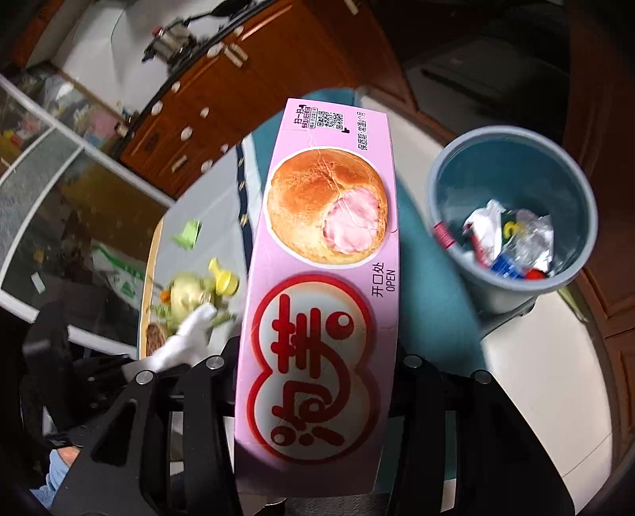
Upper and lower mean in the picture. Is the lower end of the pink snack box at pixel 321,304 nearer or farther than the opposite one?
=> Nearer.
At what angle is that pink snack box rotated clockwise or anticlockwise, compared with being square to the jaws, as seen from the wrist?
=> 8° clockwise.
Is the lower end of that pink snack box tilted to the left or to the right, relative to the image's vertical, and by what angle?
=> 6° left.
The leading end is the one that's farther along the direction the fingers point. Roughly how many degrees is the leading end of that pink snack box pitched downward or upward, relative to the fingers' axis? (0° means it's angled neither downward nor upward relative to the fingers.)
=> 59° up.
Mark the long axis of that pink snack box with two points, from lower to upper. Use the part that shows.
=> 295,502 and 341,101
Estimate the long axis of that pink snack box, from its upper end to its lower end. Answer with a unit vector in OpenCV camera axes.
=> (-0.11, 0.96, -0.27)
